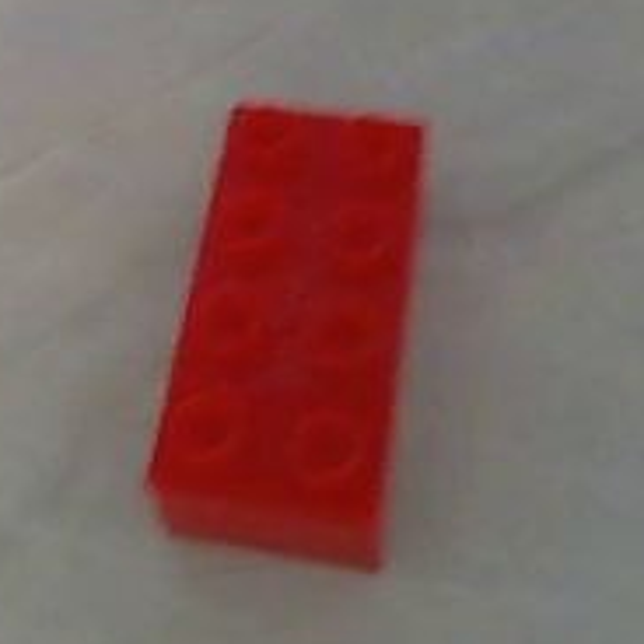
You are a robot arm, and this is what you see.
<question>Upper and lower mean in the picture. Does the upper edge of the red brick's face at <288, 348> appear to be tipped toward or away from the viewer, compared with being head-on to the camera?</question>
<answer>away</answer>
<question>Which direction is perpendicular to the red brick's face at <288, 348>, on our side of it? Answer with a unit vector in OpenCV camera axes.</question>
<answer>[0.14, -0.40, -0.90]</answer>
